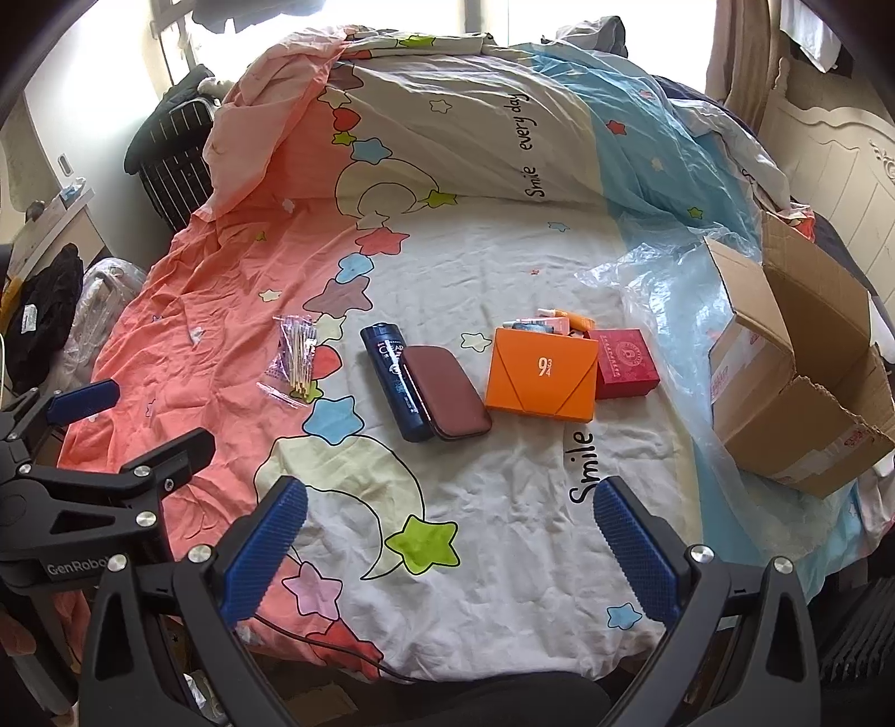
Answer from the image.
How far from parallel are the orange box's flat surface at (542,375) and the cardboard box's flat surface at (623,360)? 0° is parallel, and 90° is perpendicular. 19 degrees
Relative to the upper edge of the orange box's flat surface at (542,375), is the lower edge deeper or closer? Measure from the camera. closer
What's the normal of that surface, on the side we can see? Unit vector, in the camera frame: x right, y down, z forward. (-0.19, -0.29, -0.94)
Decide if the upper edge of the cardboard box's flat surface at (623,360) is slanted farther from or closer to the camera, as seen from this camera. farther
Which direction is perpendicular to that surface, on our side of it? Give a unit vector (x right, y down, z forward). (-0.05, -0.56, -0.83)
